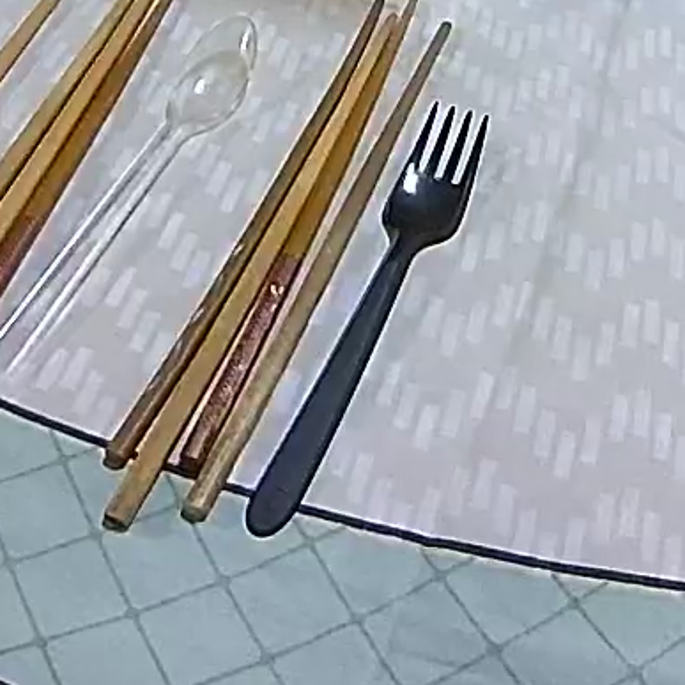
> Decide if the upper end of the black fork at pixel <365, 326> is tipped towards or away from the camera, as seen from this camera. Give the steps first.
Ends: upper <468, 111>; lower <255, 534>
Axis, lower to upper (right, down, forward): [0.39, -0.79, 0.48]
Result: Away
